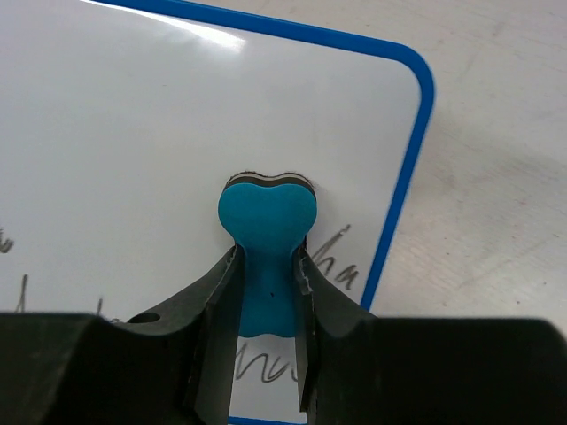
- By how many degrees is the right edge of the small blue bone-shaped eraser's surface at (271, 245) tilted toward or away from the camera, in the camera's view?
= 0 deg
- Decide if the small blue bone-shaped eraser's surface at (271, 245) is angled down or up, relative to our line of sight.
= down
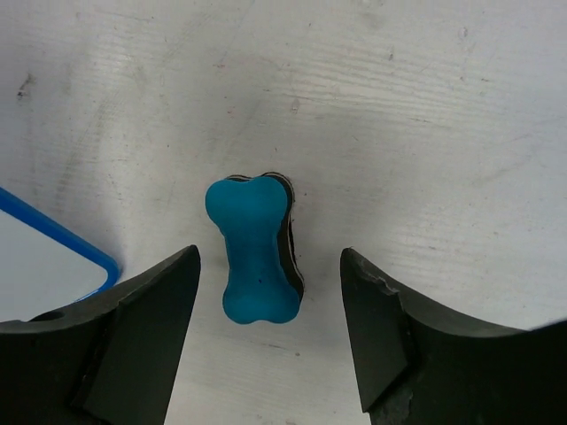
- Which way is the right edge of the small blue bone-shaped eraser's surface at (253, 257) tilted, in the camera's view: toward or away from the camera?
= toward the camera
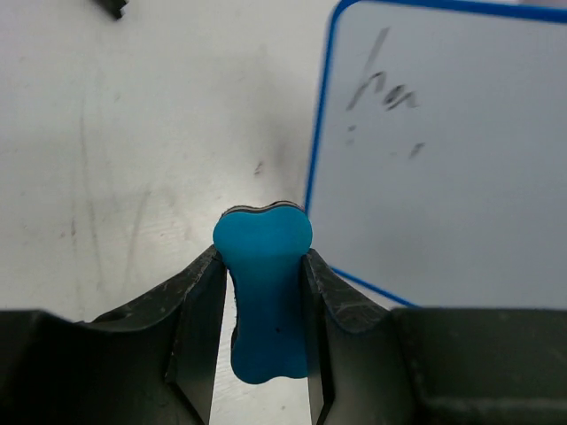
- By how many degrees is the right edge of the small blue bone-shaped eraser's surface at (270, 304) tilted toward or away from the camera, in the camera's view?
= 0 deg
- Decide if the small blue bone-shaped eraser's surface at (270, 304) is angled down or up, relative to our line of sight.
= down
